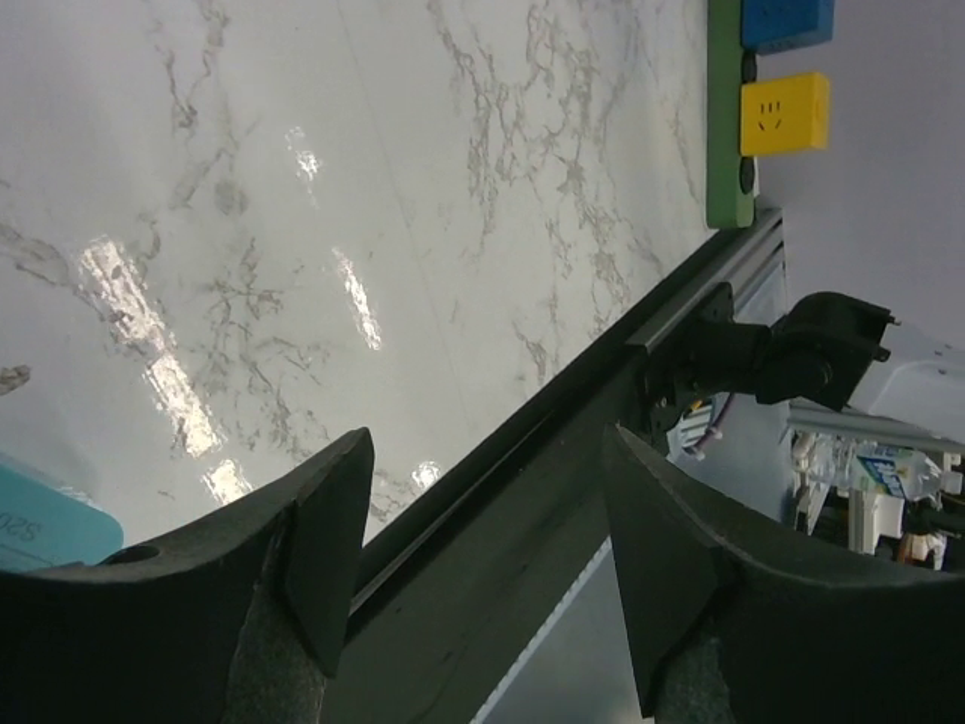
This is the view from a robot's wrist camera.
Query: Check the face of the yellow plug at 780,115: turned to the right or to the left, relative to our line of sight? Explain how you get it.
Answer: Normal (right, down, forward): (-0.62, 0.25, -0.75)
Result: left
